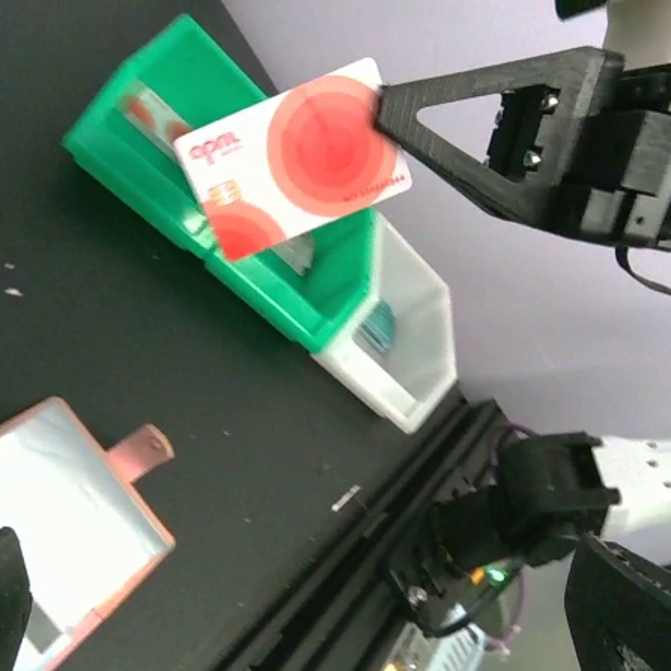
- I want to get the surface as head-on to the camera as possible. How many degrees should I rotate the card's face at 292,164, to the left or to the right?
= turn it to the left by 2°
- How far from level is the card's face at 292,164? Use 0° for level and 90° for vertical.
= 66°
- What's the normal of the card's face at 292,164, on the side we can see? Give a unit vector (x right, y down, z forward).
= [0.10, 0.28, -0.95]
